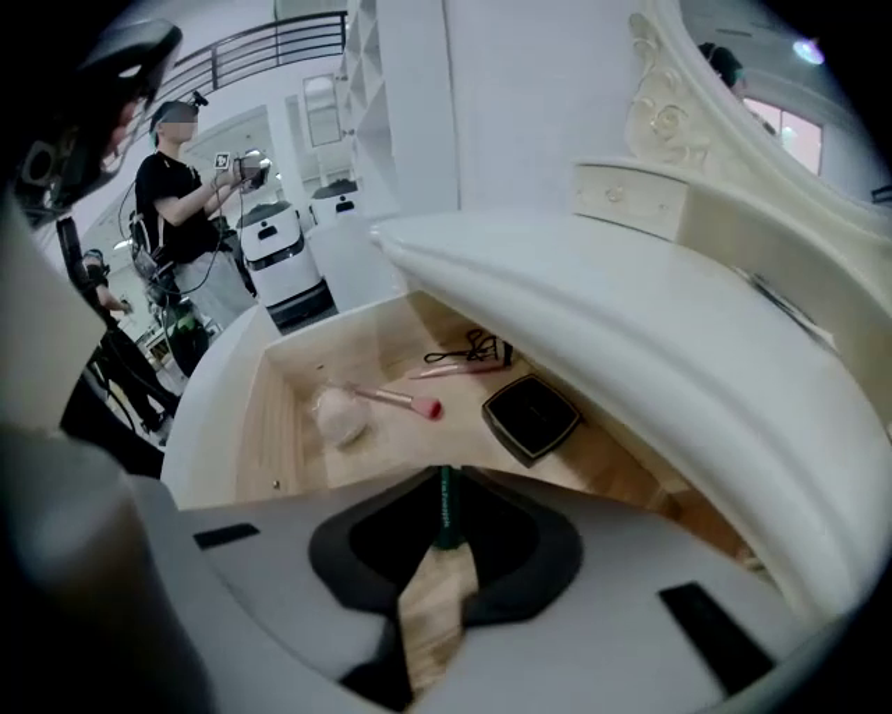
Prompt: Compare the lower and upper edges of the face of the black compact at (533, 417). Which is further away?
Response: upper

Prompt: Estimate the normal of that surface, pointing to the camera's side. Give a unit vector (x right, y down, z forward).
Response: x=-0.09, y=-0.67, z=-0.74

